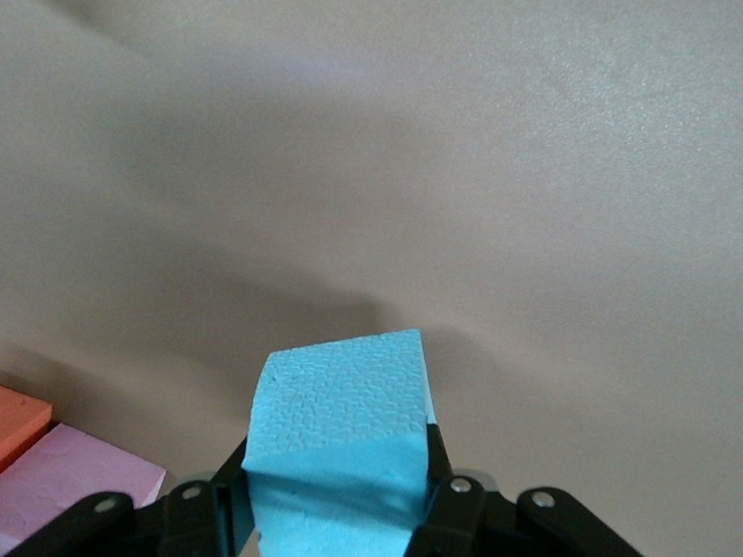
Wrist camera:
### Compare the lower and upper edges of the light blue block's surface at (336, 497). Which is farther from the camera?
Lower

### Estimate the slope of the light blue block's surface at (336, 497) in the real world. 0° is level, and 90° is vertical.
6 deg

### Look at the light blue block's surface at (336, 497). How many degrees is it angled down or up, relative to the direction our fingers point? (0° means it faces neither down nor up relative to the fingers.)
9 deg down

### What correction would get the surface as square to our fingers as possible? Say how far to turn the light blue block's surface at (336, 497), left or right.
Turn it 2 deg right

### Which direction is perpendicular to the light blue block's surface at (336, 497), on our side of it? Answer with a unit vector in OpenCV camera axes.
x=-0.03, y=0.27, z=-0.96

